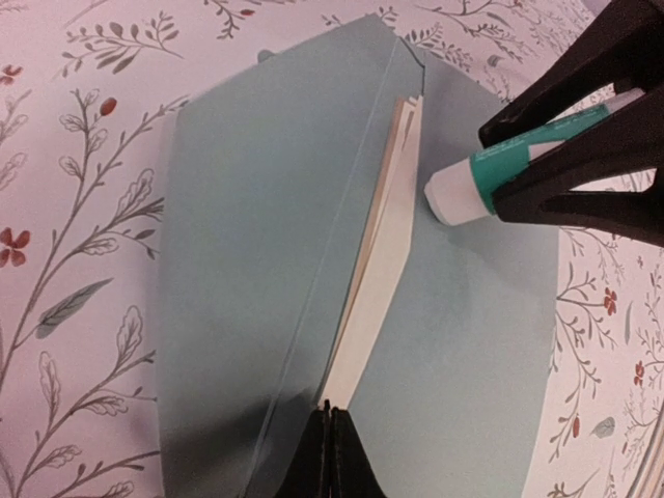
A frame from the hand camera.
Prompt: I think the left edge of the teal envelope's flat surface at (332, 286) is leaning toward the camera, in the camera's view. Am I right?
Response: yes

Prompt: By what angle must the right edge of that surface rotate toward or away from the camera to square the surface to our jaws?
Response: turn it 19° toward the camera

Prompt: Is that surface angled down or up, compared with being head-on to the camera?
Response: up

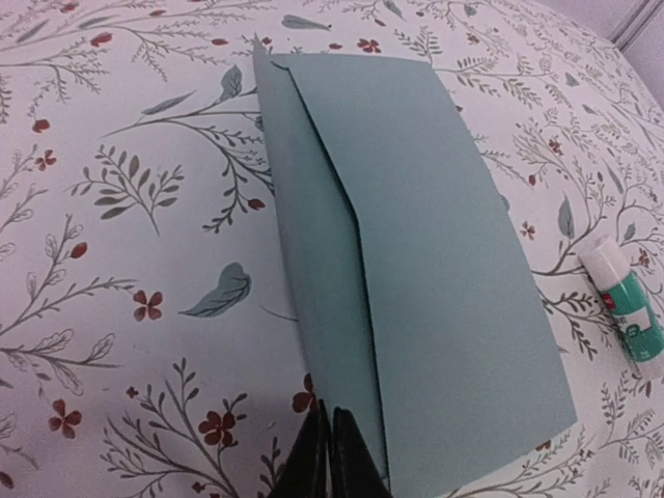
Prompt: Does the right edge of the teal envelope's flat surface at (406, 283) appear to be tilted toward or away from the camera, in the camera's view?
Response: away from the camera

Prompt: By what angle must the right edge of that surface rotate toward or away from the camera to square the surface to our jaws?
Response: turn it 10° toward the camera

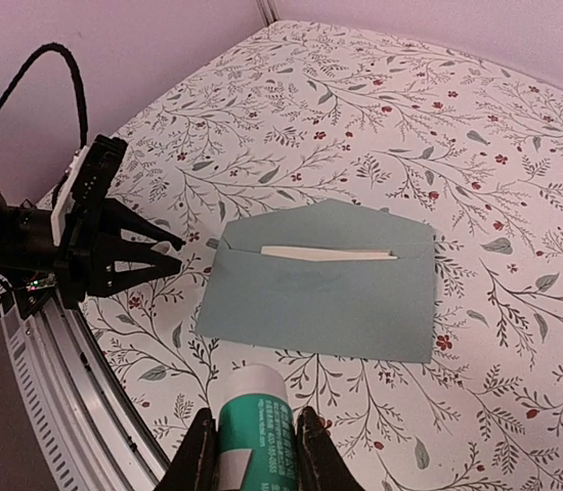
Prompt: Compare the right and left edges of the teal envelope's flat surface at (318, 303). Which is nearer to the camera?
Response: the right edge

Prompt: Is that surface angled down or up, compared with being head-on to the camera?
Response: up

